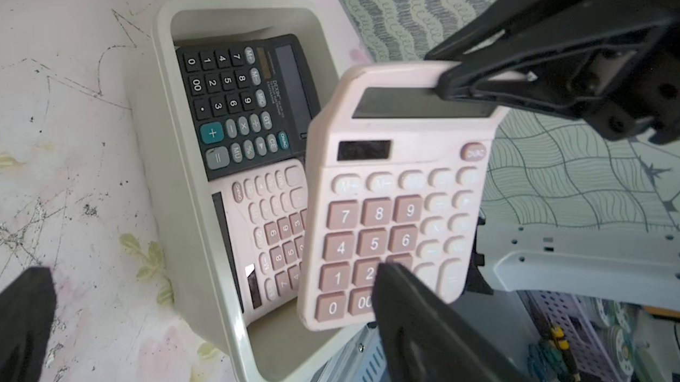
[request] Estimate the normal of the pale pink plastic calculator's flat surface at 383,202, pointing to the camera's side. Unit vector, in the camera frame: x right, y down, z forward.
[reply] (0.53, 0.39, -0.75)
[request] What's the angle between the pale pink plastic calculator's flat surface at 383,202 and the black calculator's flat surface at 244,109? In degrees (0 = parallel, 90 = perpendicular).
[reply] 29°.
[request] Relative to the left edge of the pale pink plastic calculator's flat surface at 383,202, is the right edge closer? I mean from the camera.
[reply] No.
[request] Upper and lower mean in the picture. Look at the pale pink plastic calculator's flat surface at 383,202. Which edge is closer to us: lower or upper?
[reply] The upper edge.
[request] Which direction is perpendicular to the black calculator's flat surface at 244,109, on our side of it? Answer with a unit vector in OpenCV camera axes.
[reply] (0.71, -0.07, -0.70)
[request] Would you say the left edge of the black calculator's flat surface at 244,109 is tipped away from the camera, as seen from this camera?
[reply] No.
